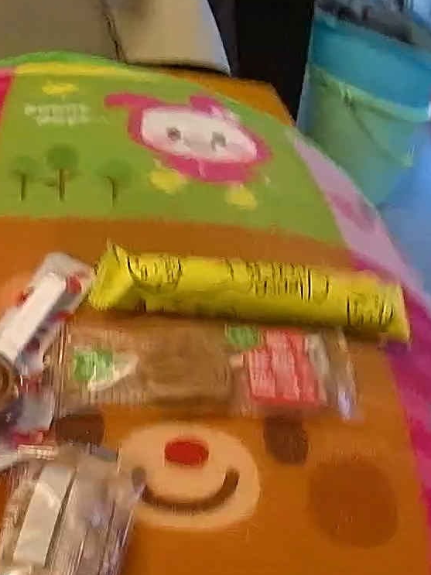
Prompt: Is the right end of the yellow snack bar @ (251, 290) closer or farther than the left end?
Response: Farther

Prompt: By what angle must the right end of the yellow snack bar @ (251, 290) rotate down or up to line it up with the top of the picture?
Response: Turn it up by 6°

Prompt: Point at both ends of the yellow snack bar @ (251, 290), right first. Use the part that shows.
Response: (411, 313) and (88, 278)

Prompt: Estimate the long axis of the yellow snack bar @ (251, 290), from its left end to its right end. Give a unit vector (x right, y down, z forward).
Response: (0.99, 0.06, 0.14)

